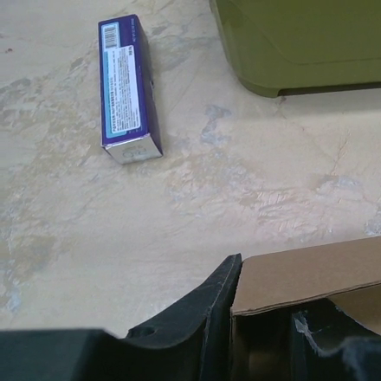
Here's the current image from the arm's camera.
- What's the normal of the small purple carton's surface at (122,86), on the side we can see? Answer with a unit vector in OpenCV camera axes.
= x=-0.25, y=-0.43, z=-0.87
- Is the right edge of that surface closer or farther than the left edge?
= closer
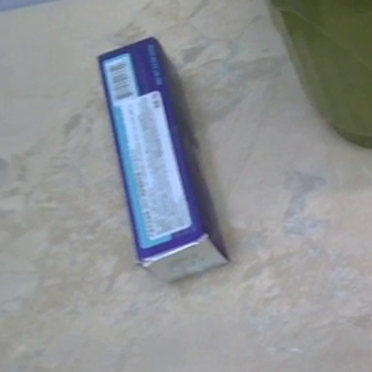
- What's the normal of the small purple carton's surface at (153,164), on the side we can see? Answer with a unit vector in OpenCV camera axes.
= x=-0.42, y=-0.50, z=-0.75
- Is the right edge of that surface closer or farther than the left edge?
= closer
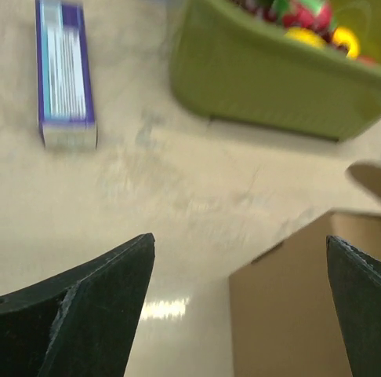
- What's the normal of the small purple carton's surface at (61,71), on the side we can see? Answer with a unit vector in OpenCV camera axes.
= x=0.26, y=-0.44, z=-0.86
